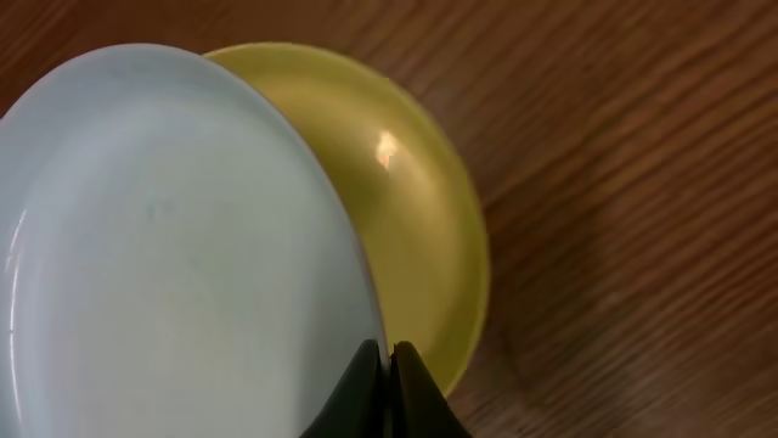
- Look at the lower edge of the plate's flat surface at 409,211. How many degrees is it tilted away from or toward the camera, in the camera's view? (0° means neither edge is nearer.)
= away by 3 deg
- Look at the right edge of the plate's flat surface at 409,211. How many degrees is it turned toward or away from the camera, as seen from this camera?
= toward by 7 deg
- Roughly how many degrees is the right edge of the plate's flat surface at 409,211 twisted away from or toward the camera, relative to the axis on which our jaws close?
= toward by 10 deg
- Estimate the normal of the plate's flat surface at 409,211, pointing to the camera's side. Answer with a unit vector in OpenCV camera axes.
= x=-0.17, y=0.07, z=-0.98
